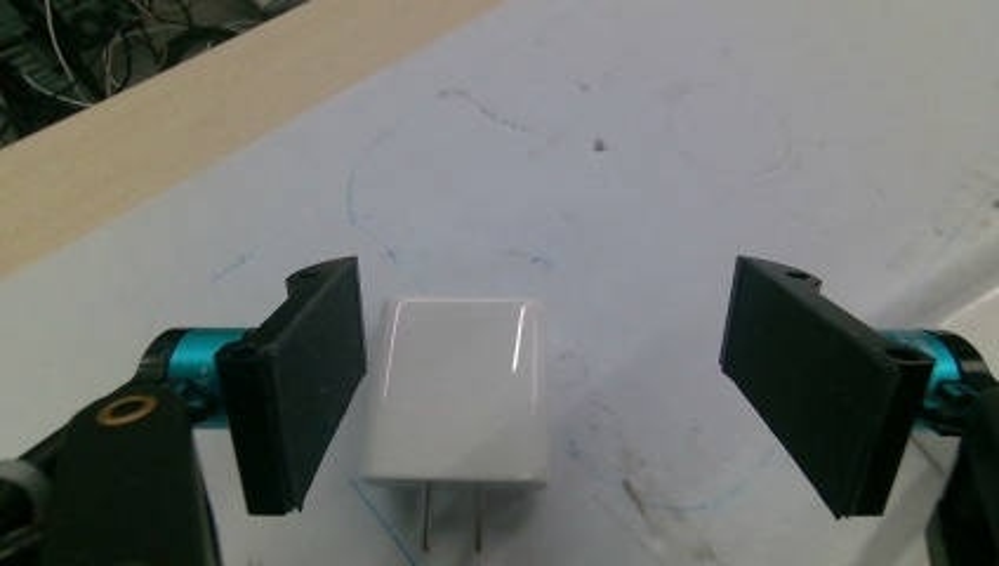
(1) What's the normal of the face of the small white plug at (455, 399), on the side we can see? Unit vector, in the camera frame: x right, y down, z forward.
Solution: [0.02, -0.47, -0.88]
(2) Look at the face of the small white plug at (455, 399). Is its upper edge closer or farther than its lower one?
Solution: Farther
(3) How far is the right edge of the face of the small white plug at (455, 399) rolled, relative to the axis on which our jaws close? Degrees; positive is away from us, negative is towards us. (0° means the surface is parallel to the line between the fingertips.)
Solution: 1
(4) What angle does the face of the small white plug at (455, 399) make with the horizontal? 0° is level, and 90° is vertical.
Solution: 1 degree
